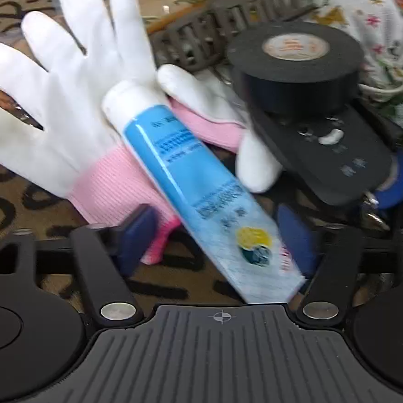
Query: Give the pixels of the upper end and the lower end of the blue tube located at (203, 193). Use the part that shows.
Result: (121, 82) and (290, 300)
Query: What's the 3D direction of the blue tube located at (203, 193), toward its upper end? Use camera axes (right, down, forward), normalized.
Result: (-0.61, -0.79, 0.08)
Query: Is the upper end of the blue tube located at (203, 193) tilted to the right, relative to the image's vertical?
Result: no
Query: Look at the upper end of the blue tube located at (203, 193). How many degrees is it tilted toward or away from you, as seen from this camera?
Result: away from me by 7°
